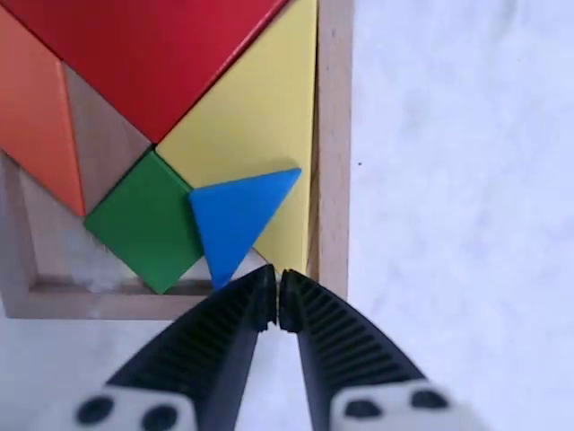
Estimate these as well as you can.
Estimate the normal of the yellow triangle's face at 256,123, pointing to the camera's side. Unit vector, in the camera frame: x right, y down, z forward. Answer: (-0.04, 0.30, -0.95)
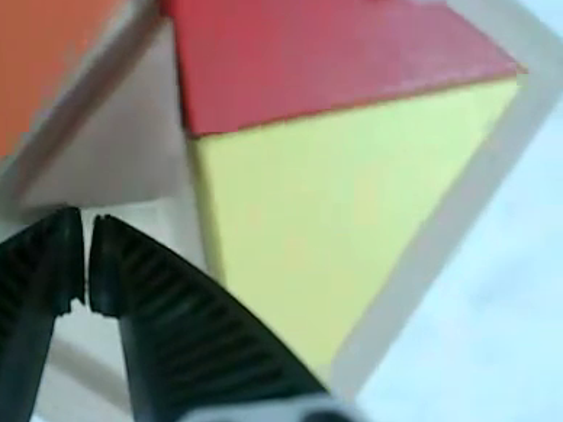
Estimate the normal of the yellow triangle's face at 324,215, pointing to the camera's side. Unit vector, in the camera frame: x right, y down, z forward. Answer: (0.38, 0.24, -0.89)
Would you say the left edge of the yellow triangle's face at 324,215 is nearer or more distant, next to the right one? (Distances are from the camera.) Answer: Nearer
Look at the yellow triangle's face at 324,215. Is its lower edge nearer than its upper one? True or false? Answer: False
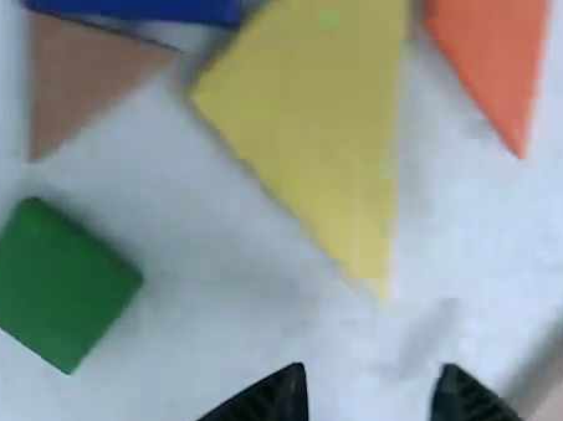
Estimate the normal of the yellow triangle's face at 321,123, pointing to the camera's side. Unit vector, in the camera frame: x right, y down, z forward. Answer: (-0.11, 0.32, -0.94)
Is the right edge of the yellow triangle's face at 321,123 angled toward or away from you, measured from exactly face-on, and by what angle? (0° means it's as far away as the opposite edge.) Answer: 3 deg toward
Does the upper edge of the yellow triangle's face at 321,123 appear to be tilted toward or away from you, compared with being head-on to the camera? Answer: Toward
